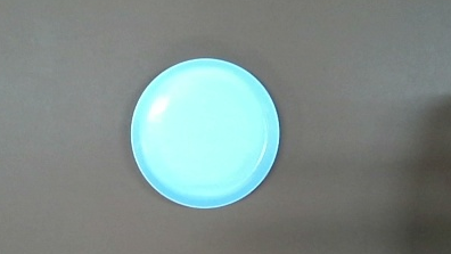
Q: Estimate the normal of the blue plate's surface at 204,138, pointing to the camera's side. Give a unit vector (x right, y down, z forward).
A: [0.04, 0.02, -1.00]
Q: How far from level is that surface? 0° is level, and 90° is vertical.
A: 1°
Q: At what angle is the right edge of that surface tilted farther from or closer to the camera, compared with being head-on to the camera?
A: 0°
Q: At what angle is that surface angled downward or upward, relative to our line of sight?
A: Downward by 2°
